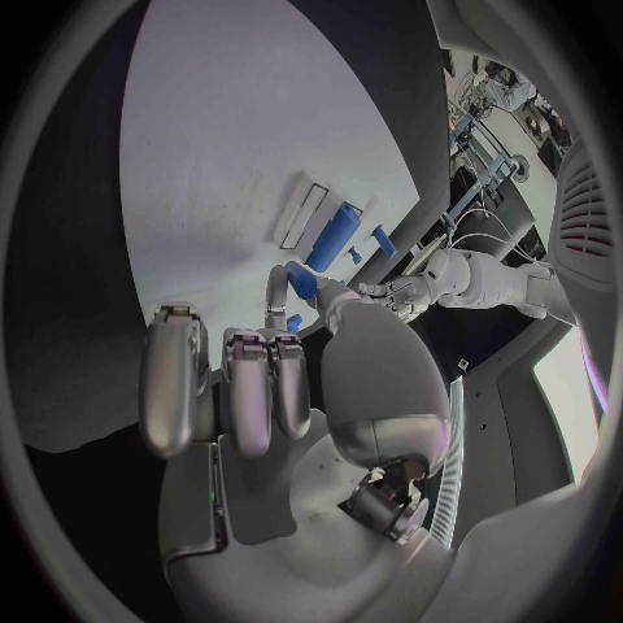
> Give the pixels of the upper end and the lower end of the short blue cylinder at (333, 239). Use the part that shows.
(354, 209) and (312, 269)
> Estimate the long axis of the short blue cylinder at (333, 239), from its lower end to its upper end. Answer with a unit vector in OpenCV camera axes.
[0.57, -0.55, -0.61]
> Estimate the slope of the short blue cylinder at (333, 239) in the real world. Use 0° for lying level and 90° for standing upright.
1°.
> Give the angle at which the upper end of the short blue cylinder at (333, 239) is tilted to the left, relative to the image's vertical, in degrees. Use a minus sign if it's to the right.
-36
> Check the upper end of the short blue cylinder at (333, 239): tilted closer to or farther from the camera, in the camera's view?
Closer.
